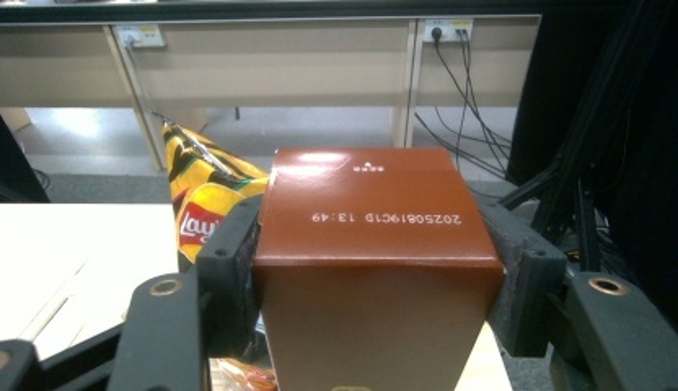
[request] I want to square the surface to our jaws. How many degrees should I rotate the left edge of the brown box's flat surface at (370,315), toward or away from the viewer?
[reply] 0°
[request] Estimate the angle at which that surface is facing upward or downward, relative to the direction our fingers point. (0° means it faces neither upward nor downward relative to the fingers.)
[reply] Downward by 16°
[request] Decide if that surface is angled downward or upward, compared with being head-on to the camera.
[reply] Downward
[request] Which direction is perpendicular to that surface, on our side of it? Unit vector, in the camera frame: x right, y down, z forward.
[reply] (0.02, 0.56, -0.83)
